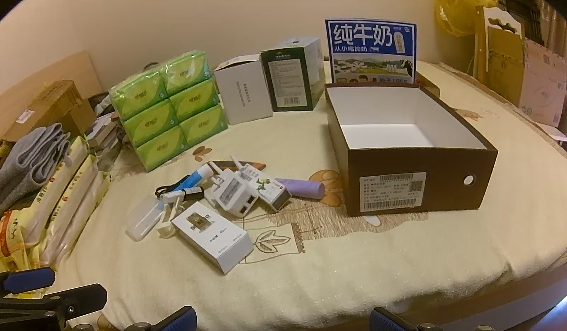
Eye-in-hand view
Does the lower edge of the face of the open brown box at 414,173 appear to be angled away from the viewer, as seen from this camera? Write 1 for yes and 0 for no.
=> 1
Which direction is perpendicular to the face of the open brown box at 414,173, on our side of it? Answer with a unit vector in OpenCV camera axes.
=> (-0.03, 0.51, -0.86)
